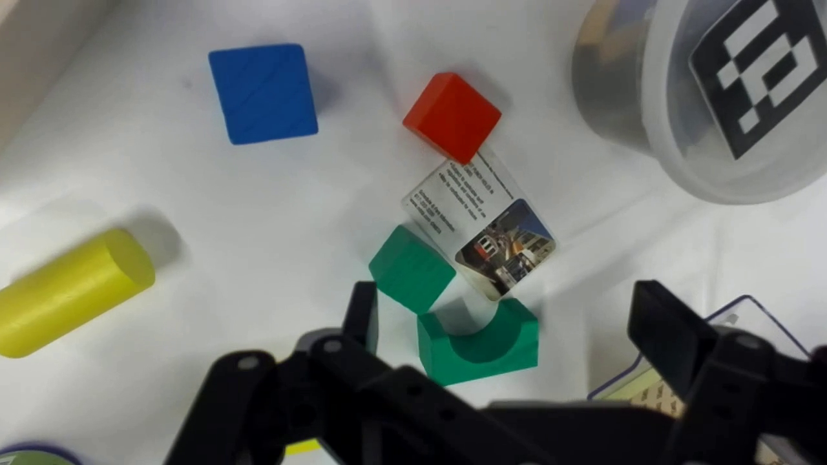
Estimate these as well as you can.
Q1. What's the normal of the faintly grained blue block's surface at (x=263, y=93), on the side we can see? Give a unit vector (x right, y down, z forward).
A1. [0.24, 0.31, -0.92]

